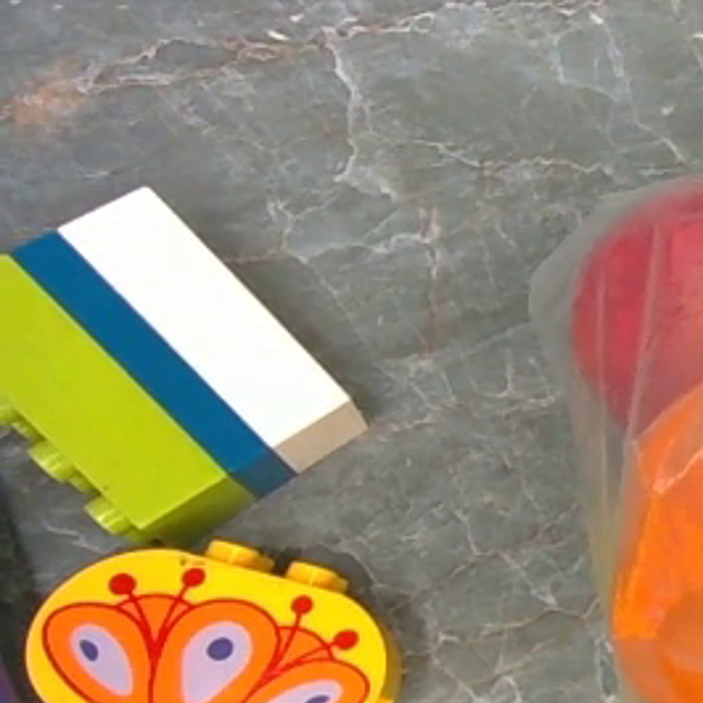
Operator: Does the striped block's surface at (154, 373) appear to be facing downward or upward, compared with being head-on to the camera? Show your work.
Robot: Normal (right, down, forward): (-0.12, -0.28, -0.95)
Result: Up.
